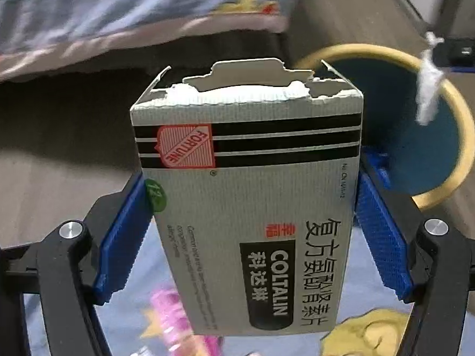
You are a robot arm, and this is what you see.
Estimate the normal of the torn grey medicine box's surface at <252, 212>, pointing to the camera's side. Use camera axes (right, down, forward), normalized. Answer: (-0.04, 0.46, -0.89)
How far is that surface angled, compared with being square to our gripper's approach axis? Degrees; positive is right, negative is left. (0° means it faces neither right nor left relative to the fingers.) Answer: 0
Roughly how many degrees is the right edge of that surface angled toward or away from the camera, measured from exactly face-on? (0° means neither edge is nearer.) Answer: 0 degrees
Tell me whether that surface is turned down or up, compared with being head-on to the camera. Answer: down
